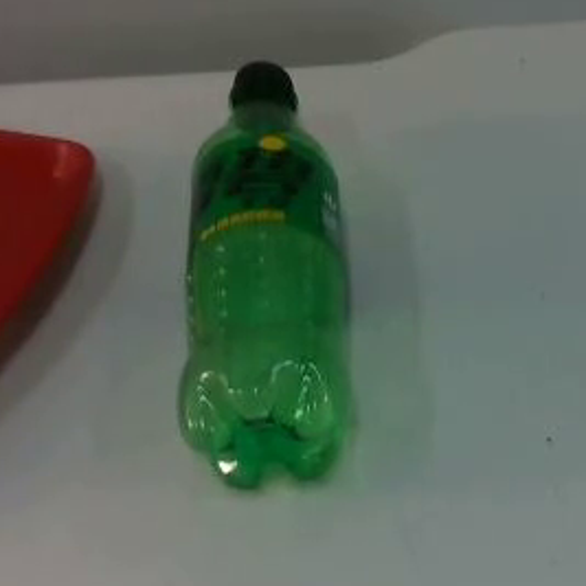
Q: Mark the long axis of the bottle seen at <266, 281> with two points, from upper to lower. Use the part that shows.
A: <272, 63> and <259, 487>
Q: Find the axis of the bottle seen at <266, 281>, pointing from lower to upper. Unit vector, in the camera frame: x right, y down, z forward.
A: (0.03, -0.73, 0.68)
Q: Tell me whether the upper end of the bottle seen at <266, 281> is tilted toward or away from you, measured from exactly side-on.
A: Away from me
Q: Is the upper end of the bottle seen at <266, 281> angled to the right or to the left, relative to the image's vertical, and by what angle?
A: 2 degrees to the right
